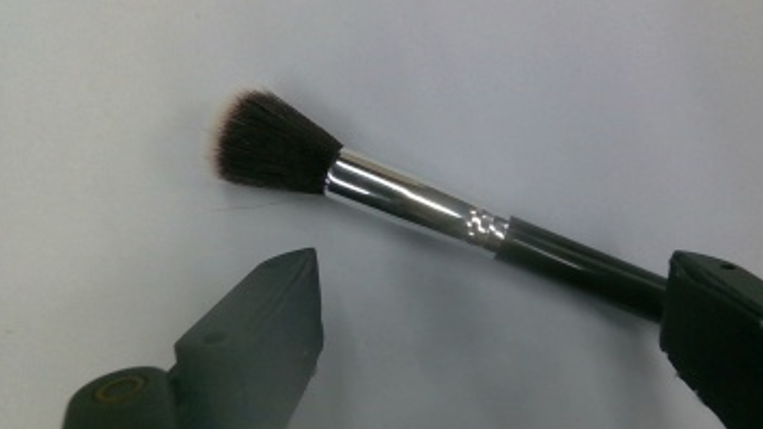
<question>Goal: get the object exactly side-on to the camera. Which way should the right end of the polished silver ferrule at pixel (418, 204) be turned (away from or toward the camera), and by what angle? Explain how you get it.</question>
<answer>Ends: right (503, 238); left (329, 168)
Axis, left to right (right, down, forward): x=0.92, y=0.37, z=-0.15
Result: Turn it 5° away from the camera.</answer>
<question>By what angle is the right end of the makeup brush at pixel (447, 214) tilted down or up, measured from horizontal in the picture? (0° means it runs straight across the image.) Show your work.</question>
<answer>Ends: right (666, 301); left (222, 125)
Result: 22° down.</answer>
